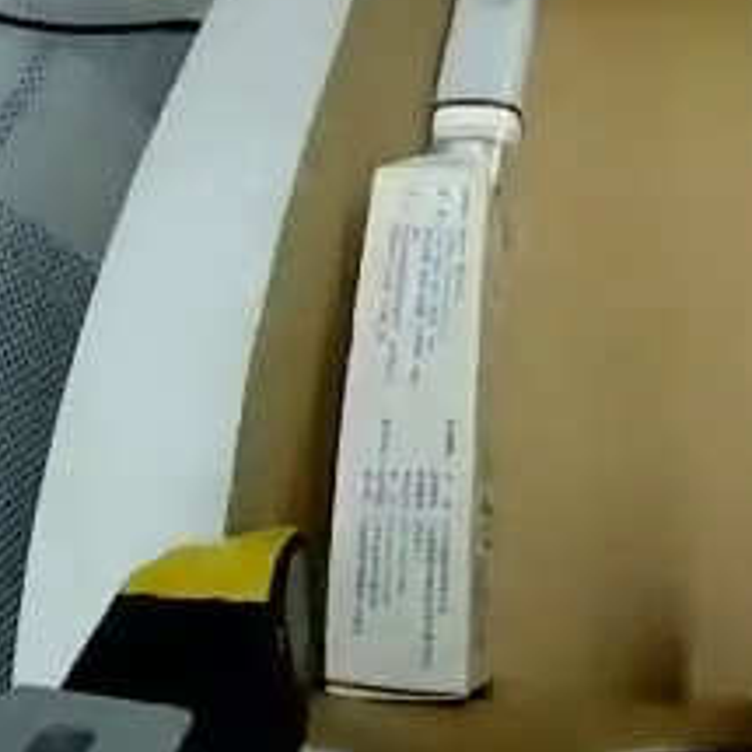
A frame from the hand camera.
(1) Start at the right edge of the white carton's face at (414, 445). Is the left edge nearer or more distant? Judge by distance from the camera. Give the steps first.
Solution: Normal (right, down, forward): [-0.23, -0.35, -0.91]
Result: More distant.
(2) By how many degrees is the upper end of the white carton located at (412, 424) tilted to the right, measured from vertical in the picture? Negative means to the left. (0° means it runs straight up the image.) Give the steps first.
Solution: Ends: upper (434, 147); lower (402, 699)
Result: 3
